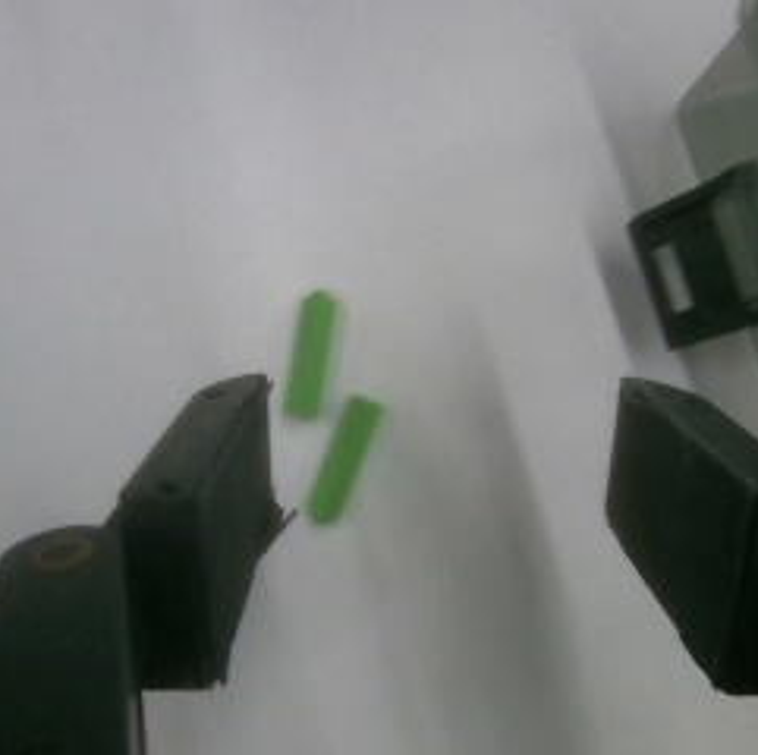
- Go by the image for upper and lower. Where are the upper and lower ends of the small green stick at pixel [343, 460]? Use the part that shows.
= [369, 399] and [316, 524]
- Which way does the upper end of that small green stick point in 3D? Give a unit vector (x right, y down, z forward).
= [0.39, -0.92, 0.10]
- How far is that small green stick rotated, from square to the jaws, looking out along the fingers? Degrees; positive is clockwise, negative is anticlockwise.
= 24
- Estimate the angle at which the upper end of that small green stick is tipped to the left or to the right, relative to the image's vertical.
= 23 degrees to the right
